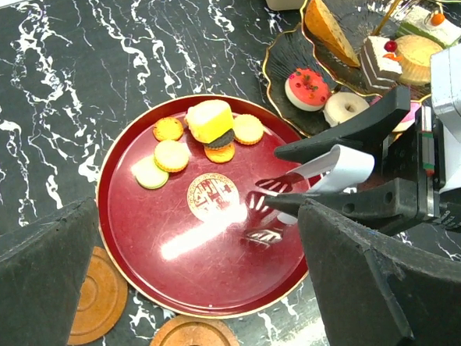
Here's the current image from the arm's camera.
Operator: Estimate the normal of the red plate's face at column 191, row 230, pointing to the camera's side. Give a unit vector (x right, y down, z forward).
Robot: x=0.16, y=-0.37, z=-0.92
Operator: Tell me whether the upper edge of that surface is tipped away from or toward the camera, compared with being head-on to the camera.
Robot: away from the camera
